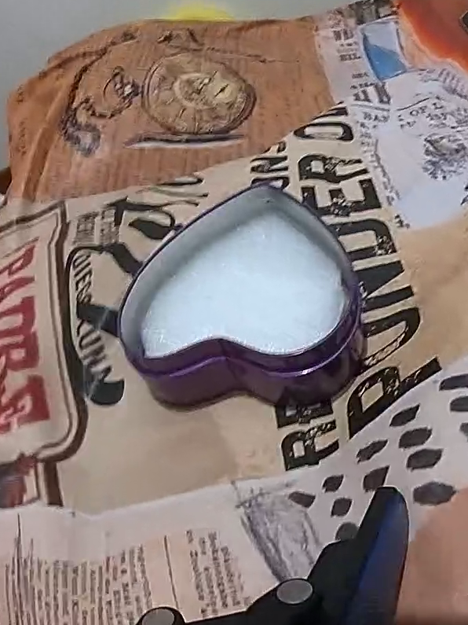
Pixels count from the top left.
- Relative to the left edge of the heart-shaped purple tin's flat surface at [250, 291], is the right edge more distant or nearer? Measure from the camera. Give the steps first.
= Normal (right, down, forward): (-0.32, -0.61, -0.72)
Result: nearer
